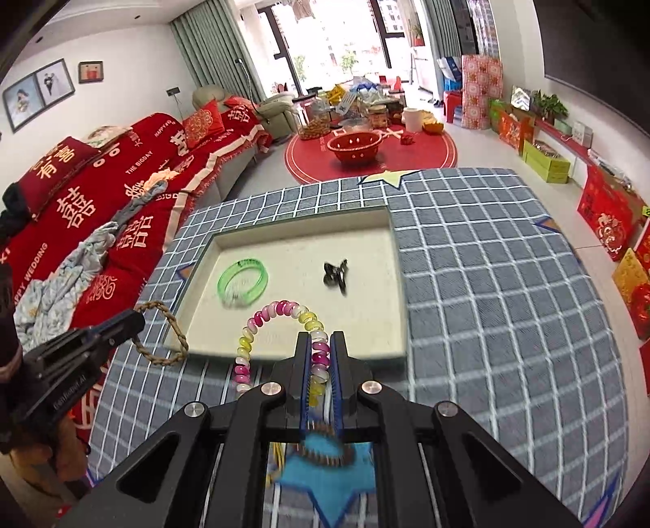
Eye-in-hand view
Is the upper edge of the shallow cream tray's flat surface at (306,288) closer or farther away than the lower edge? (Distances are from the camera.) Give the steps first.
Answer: Normal (right, down, forward): x=-0.23, y=-0.66, z=-0.71
Result: farther away
